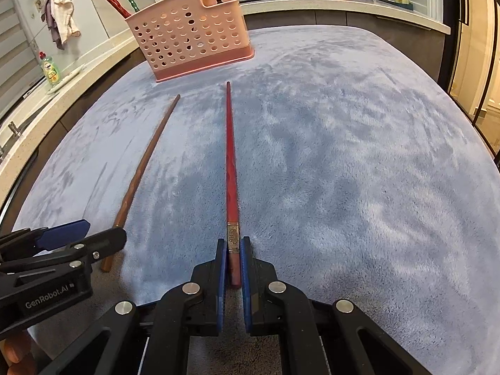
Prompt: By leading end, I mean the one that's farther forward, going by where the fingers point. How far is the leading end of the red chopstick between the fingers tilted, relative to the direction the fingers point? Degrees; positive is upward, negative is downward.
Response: 37

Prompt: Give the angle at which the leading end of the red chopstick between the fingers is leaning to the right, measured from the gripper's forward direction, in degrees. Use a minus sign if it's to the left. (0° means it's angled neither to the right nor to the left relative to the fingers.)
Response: -3

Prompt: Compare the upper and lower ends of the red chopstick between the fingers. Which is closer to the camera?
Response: Lower

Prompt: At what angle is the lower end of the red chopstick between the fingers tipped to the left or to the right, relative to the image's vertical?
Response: 2° right

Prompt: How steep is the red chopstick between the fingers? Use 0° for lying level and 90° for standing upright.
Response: 1°

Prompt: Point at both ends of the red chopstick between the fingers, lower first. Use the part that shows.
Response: (x=235, y=288) and (x=228, y=81)

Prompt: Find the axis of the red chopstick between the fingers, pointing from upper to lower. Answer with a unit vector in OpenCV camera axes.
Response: x=0.08, y=0.77, z=-0.63

